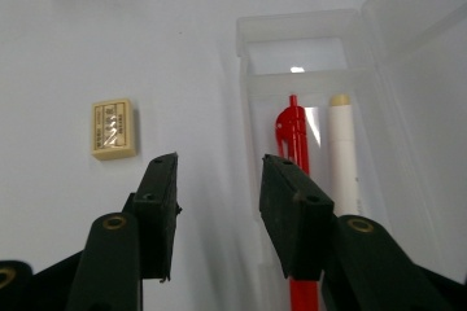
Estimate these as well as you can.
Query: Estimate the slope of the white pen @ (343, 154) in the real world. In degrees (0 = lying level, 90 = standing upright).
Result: 4 deg.
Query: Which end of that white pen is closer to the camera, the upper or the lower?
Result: Lower.
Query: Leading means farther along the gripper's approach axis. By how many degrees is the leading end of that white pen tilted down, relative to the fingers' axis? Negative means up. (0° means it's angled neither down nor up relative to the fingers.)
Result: -56
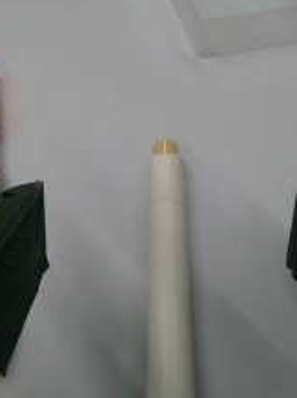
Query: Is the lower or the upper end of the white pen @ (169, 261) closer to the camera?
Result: Lower.
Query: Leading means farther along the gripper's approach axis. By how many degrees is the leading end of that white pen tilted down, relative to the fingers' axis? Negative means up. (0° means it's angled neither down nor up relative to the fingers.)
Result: -38
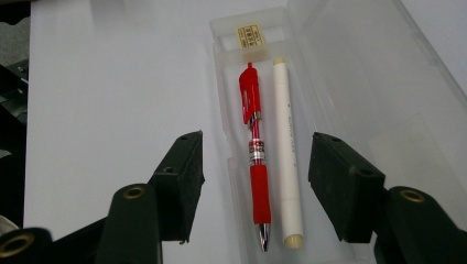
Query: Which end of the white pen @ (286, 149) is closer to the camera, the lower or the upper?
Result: Lower.
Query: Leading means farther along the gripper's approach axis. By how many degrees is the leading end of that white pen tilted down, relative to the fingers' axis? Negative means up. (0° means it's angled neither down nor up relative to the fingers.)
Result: -47
